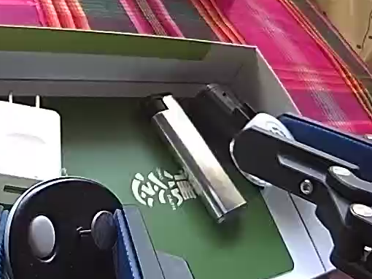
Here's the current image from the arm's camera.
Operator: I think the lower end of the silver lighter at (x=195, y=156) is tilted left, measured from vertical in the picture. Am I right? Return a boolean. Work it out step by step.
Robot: Ends: lower (x=233, y=216); upper (x=157, y=97)
Result: False
